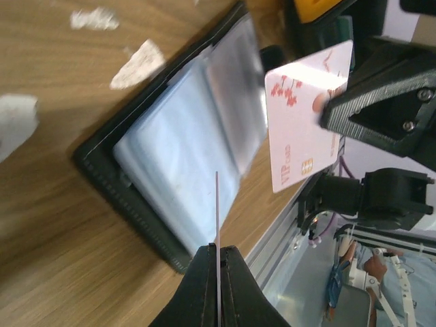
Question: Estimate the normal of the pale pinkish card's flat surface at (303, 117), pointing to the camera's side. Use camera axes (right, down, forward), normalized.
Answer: x=0.44, y=0.53, z=-0.72

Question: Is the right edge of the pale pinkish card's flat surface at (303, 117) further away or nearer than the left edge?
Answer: Further away

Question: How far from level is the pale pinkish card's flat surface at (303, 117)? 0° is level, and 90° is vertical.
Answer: 35 deg

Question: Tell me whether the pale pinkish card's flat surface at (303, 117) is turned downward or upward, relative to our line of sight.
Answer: Down

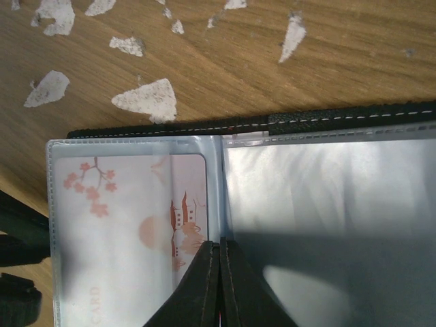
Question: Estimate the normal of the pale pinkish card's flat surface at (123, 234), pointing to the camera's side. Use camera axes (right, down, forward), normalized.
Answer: x=-0.05, y=0.05, z=-1.00

